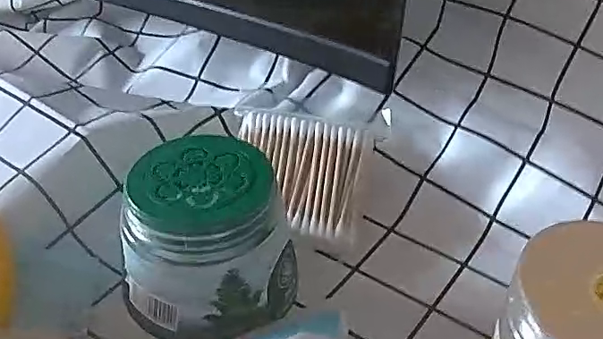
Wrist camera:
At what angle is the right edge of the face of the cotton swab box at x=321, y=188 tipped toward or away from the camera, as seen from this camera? 2° away.
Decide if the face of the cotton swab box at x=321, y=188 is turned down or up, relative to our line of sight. Up.
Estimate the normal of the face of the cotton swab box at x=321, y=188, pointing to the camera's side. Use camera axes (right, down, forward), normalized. (0.01, -0.42, -0.91)
